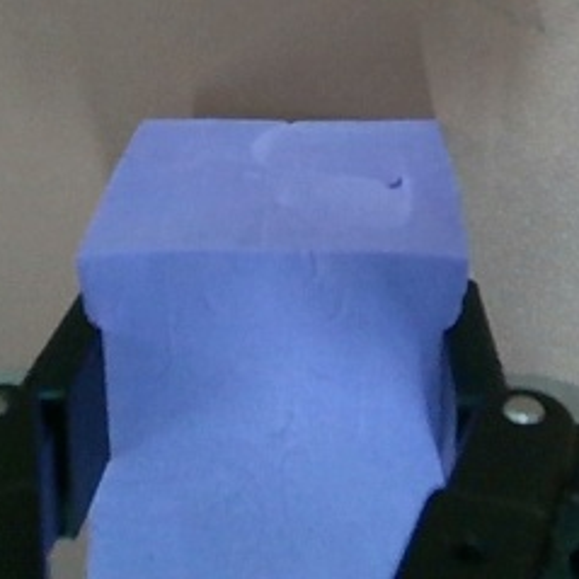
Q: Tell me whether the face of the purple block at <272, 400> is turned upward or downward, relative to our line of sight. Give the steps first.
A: Normal (right, down, forward): (-0.10, 0.48, -0.87)
Result: down
